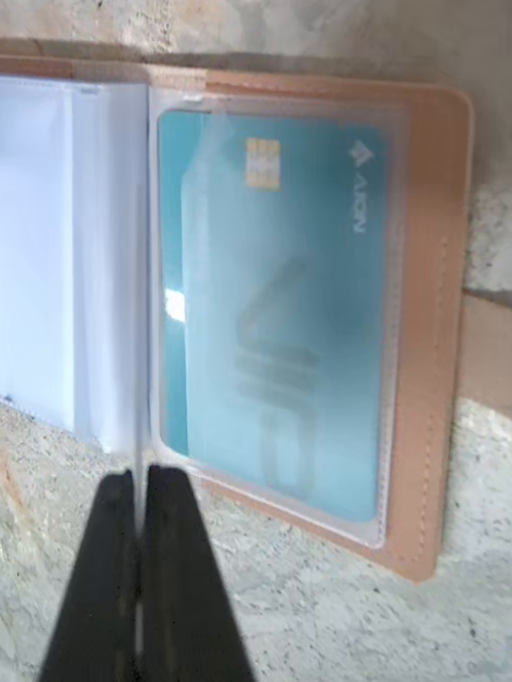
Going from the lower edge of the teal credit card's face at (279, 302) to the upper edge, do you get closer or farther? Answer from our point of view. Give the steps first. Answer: Normal (right, down, forward): x=-0.32, y=0.42, z=-0.85
Result: Closer.
